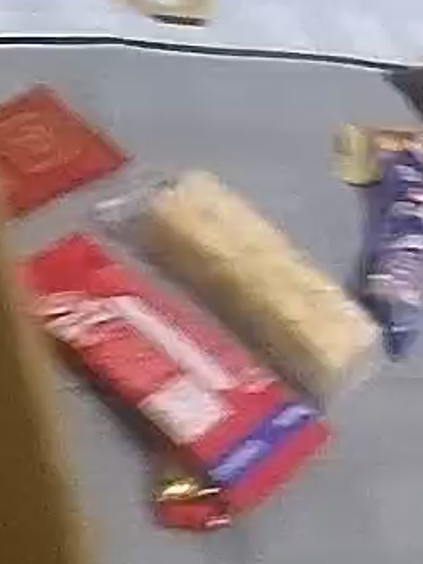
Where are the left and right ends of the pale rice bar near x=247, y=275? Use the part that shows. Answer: x=126, y=177 and x=364, y=378
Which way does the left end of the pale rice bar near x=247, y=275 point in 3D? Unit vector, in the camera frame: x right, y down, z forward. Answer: [-0.77, -0.60, 0.23]
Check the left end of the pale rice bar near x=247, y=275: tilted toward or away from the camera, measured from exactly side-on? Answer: Away
